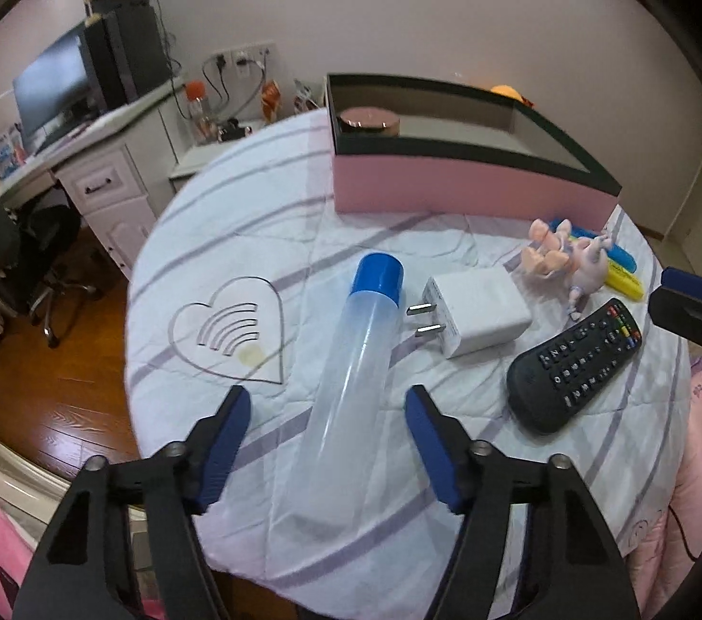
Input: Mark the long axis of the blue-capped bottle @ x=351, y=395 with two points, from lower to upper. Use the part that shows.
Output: x=317, y=535 and x=379, y=252
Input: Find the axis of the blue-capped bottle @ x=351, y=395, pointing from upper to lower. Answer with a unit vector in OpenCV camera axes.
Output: (-0.19, 0.90, -0.40)
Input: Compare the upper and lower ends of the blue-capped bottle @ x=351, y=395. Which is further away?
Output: upper
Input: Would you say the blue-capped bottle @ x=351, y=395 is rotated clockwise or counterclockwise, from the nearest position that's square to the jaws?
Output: clockwise
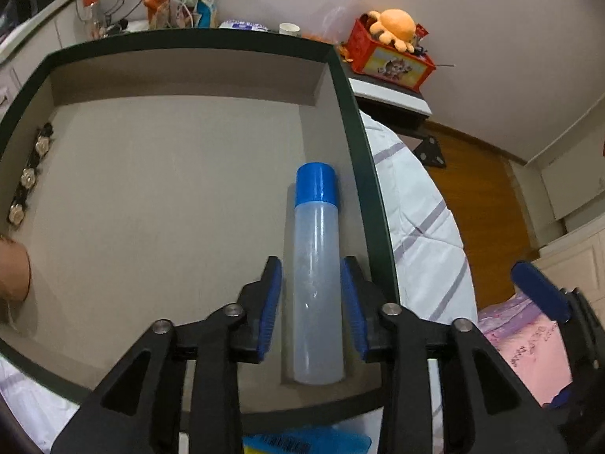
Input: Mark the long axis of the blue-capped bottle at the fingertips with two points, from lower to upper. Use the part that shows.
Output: x=315, y=384 and x=316, y=162
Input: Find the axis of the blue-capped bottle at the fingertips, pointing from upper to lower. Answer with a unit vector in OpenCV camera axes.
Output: (-0.03, 0.94, -0.35)
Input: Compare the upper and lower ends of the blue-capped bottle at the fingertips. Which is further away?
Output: upper
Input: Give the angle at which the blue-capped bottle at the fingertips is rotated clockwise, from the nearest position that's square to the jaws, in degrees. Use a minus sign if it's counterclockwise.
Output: 1
